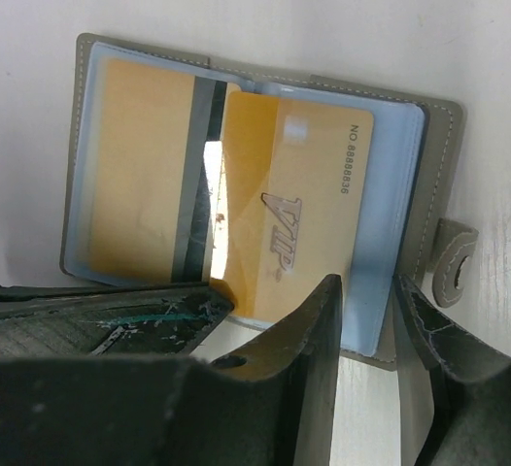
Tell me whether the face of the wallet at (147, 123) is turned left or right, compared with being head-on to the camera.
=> Left.
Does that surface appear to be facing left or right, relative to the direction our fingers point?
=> Left.
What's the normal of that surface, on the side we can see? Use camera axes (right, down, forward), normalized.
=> [-0.40, 0.15, -0.90]
